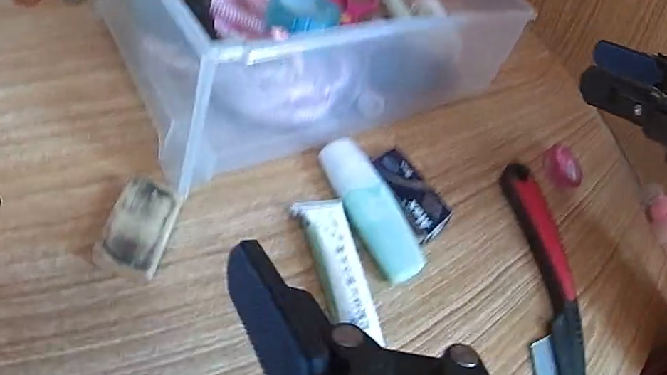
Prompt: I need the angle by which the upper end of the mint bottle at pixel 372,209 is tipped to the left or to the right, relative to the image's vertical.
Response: To the left by 29 degrees.

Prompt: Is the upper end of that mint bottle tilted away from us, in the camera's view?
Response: Yes.

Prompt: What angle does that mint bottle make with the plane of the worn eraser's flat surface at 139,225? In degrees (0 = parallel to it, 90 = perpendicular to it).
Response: 4 degrees.

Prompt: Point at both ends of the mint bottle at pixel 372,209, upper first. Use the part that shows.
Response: 332,141 and 408,280

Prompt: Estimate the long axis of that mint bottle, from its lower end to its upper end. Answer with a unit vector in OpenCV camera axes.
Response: (-0.49, -0.82, 0.31)

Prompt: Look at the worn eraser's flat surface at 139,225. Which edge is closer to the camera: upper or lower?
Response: The lower edge.

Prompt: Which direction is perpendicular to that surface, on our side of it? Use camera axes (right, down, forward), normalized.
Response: (0.35, -0.57, -0.74)

